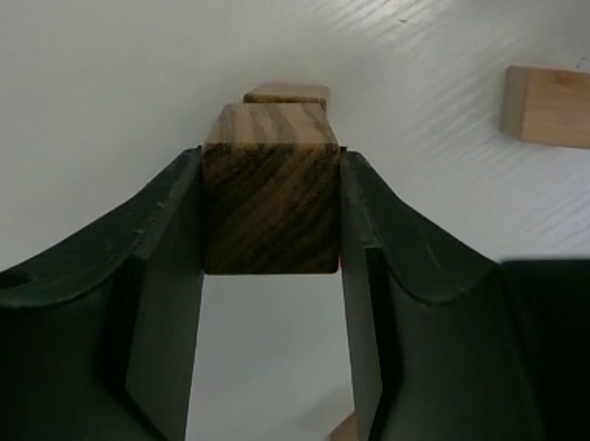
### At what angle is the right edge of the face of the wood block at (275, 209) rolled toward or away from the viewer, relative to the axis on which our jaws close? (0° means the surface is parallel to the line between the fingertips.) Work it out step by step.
Normal (right, down, forward): (0.00, 0.28, -0.96)
Line between the fingertips: (1.00, -0.01, -0.01)
Result: 1° away from the viewer.

